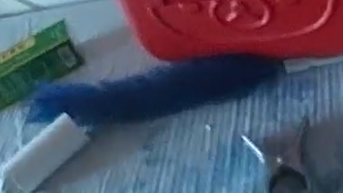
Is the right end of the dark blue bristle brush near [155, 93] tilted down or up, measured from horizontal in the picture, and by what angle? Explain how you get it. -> Ends: right [285, 69]; left [25, 116]
Result: up by 10°
